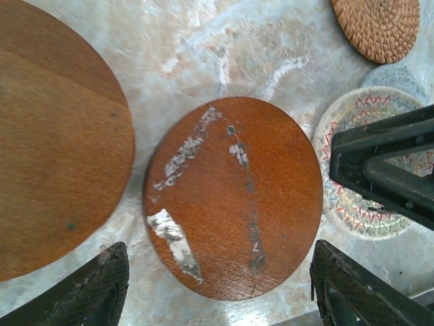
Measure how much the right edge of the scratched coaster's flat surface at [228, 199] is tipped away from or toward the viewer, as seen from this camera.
28° away.

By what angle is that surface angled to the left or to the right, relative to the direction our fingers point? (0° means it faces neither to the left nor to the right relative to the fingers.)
29° right.

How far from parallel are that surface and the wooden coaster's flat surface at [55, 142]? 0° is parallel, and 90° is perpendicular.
0°.

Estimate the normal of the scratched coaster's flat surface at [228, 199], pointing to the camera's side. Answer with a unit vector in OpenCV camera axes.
(0.43, -0.01, -0.90)

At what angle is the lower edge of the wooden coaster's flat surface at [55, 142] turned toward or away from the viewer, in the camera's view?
4° toward.

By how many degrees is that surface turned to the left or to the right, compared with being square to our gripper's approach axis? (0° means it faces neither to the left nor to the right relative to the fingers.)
28° right.

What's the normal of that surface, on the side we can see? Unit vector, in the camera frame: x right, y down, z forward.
(0.42, -0.01, -0.91)

